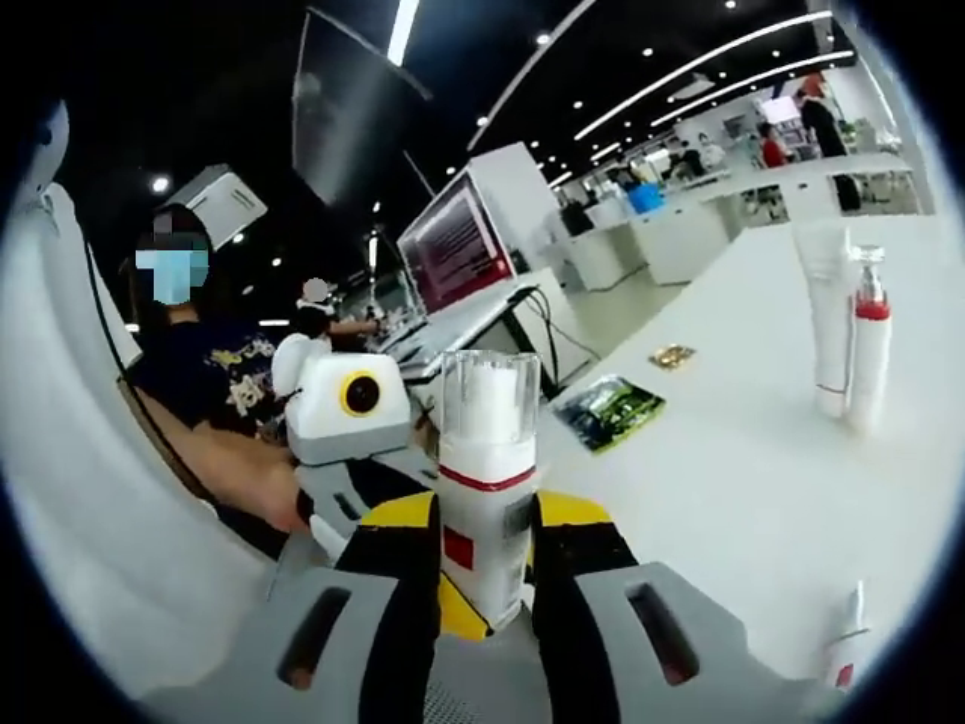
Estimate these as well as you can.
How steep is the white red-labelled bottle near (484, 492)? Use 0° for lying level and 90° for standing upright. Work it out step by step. Ends: upper (486, 352); lower (482, 629)
Axis, lower to upper (right, down, forward): x=0.01, y=-1.00, z=-0.05
Up: x=-0.46, y=-0.83, z=-0.30
Result: 57 degrees
